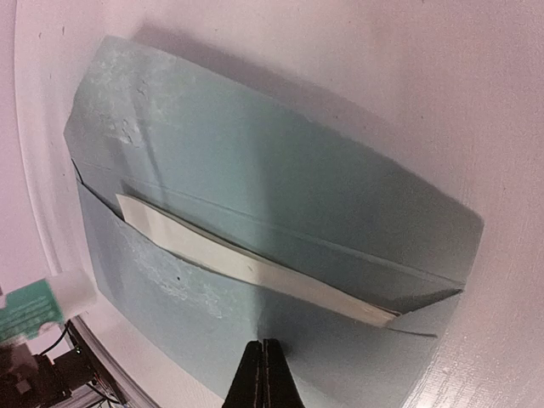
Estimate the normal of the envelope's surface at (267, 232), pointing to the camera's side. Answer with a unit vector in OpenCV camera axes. (-0.58, 0.28, -0.77)
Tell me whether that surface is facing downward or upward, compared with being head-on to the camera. downward
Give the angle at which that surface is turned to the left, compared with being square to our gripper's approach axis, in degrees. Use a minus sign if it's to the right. 37
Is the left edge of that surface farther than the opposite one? yes
